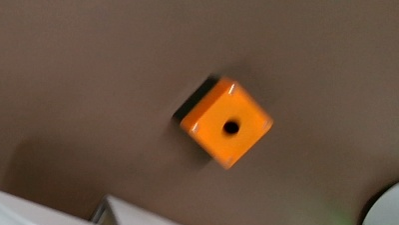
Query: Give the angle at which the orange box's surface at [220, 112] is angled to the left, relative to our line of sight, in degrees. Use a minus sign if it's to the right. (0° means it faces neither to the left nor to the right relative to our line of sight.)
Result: -26
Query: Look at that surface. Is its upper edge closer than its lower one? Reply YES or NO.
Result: YES
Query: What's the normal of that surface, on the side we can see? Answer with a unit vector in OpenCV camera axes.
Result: x=0.38, y=0.25, z=-0.89
